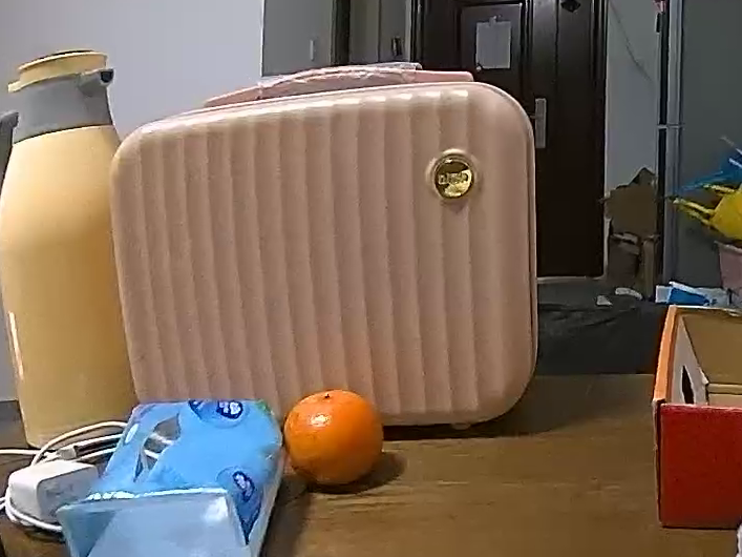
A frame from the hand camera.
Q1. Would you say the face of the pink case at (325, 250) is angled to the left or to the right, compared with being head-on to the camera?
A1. left

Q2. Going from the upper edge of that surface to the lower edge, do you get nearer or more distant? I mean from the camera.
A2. more distant

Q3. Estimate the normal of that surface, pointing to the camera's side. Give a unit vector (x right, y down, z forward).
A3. [-0.21, 0.18, -0.96]

